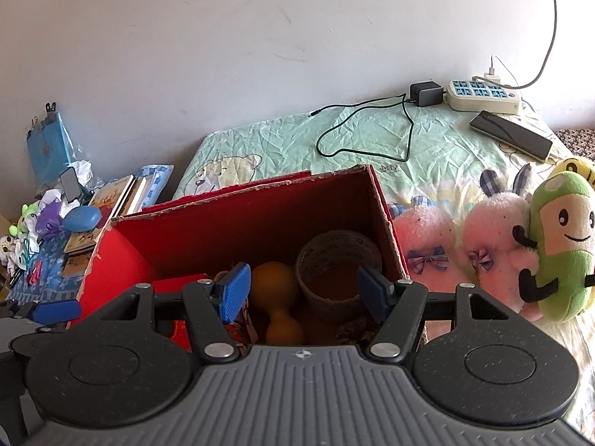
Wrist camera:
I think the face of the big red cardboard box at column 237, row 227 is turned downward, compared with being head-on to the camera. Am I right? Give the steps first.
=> Normal (right, down, forward): (0.02, 0.74, -0.68)
Result: Yep.
